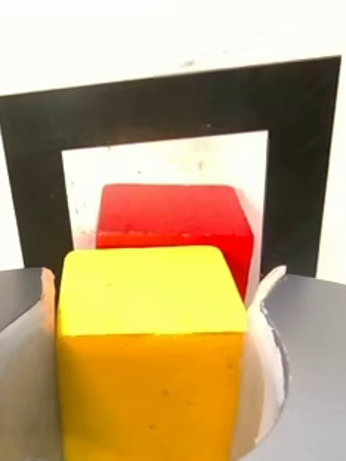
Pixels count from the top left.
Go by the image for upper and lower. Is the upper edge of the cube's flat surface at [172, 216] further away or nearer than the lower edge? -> Further away.
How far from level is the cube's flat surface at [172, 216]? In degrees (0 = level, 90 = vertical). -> 89°.
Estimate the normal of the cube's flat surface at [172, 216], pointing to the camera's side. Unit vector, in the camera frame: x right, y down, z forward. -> [0.04, -0.93, -0.37]
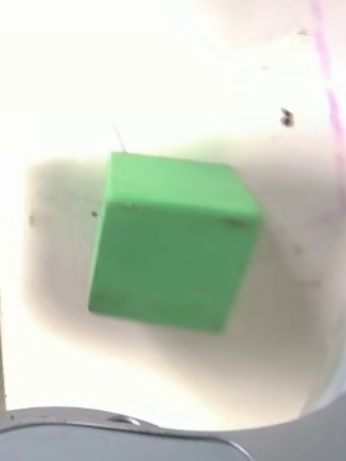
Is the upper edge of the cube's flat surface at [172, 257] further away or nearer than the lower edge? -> Nearer.
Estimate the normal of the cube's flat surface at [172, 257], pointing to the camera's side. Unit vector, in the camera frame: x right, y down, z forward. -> [0.12, 0.41, -0.90]
